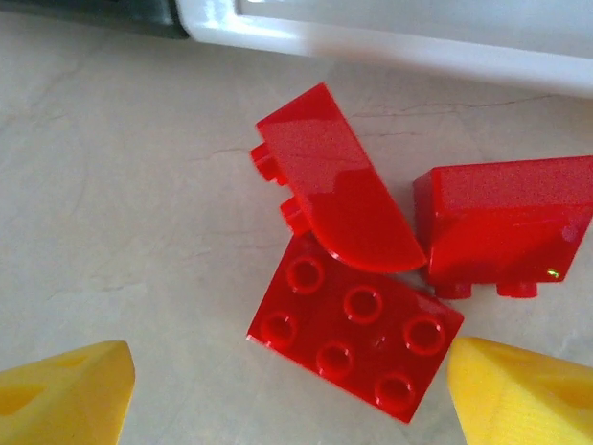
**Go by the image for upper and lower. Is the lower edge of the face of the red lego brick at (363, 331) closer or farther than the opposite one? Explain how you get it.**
Normal (right, down, forward): (-0.16, 0.08, -0.98)
Result: Farther

